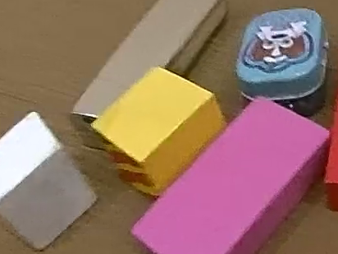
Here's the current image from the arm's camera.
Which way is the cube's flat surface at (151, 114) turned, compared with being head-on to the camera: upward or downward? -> up
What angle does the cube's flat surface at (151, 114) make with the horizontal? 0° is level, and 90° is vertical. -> 3 degrees
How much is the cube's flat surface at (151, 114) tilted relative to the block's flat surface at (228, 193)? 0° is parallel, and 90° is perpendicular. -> 1 degree
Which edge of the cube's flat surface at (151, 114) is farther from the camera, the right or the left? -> left
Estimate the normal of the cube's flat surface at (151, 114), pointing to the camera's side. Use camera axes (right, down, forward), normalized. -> [-0.35, -0.62, -0.70]
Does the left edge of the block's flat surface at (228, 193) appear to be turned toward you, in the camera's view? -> no
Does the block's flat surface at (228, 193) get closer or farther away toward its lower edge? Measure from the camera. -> closer
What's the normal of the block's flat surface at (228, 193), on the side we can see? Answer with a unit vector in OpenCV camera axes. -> [-0.34, -0.63, -0.70]
